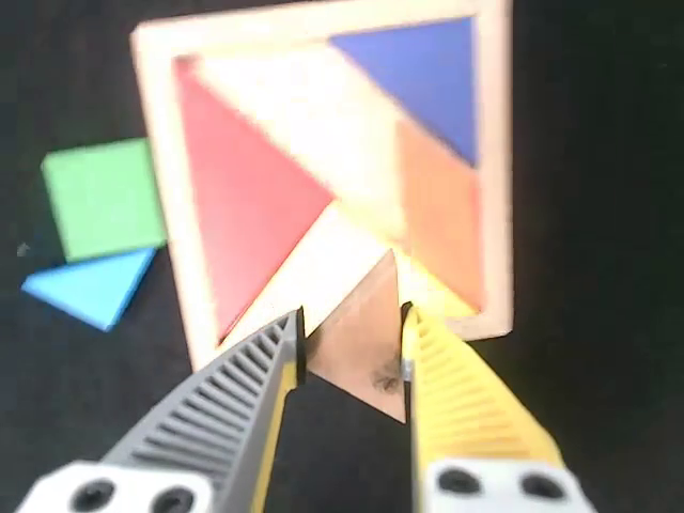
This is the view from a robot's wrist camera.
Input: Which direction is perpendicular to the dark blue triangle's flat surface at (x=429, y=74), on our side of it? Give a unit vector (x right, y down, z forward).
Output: (0.01, 0.26, -0.97)
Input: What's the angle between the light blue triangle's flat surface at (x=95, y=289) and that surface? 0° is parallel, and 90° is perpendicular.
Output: 4°
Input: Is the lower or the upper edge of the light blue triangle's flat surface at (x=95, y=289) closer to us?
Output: the upper edge
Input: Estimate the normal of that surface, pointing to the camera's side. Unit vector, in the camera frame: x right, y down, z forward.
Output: (0.07, 0.22, -0.97)
